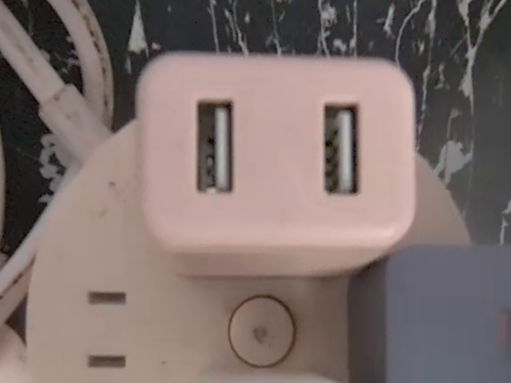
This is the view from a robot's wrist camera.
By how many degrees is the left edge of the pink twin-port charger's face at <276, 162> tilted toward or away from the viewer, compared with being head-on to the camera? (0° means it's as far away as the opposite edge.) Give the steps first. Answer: Normal (right, down, forward): [0.00, -0.22, -0.98]
Result: 2° toward the viewer
